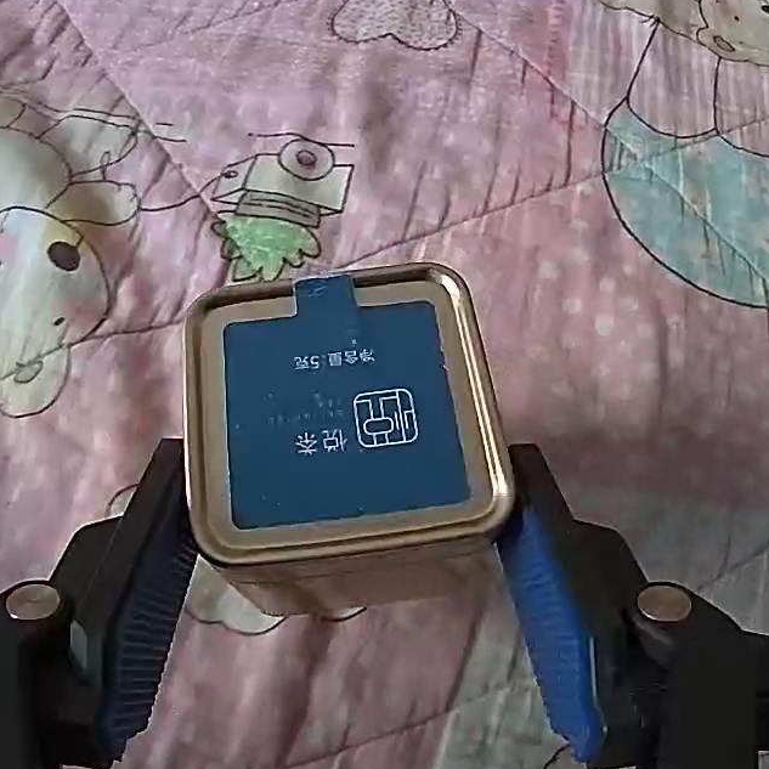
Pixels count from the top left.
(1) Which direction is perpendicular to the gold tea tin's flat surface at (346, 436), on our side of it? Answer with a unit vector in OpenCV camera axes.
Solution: (0.00, -0.41, -0.91)
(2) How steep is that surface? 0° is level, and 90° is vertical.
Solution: 1 deg.
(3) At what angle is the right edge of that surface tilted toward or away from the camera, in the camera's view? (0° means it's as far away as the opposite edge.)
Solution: 3 deg toward.
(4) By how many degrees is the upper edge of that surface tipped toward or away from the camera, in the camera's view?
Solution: 20 deg away.
